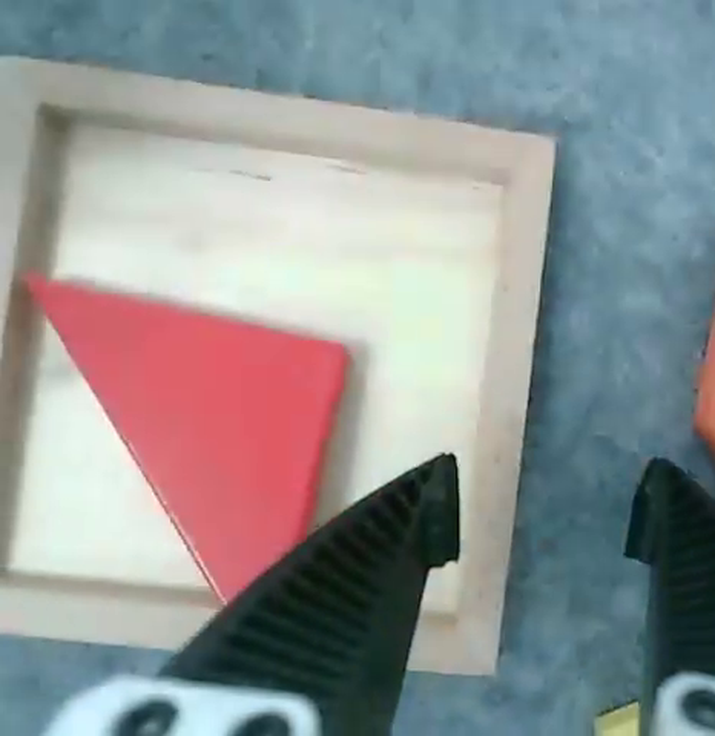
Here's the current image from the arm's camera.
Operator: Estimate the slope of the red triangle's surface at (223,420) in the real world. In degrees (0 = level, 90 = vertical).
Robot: 2°
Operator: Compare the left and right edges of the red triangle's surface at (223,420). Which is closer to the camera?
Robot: the right edge
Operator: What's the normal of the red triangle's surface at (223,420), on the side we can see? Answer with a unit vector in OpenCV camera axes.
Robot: x=-0.11, y=-0.08, z=-0.99
